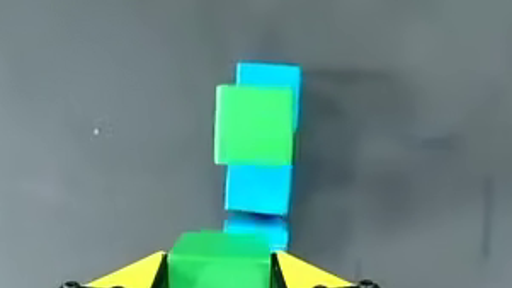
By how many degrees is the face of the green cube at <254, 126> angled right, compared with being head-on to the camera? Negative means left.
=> -5
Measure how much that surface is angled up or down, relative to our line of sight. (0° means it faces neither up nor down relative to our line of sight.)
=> up by 4 deg
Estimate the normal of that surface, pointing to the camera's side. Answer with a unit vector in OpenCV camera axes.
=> x=-0.09, y=-0.03, z=-1.00
